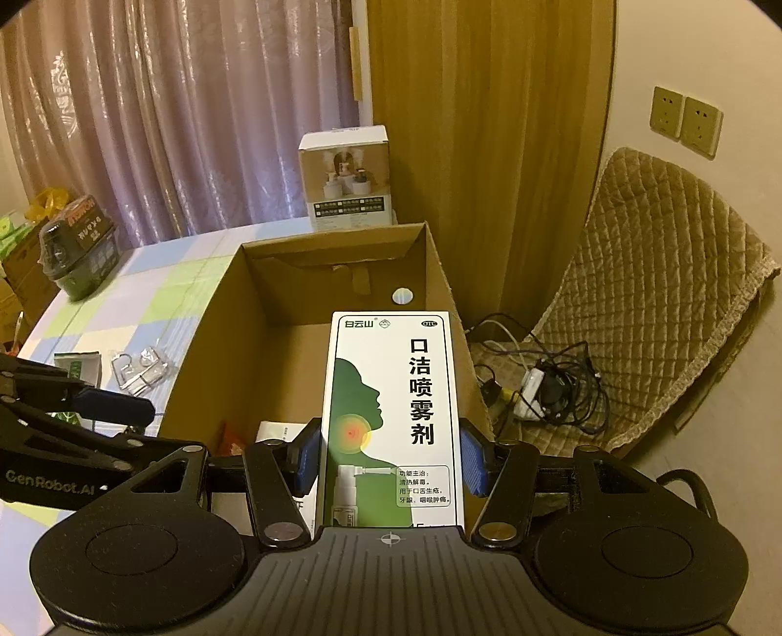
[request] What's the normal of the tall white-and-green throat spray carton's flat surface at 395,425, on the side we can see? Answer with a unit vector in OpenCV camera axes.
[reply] (-0.02, -0.60, -0.80)
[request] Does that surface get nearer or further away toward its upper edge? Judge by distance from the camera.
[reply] further away
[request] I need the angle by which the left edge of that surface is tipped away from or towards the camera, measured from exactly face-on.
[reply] 0 degrees
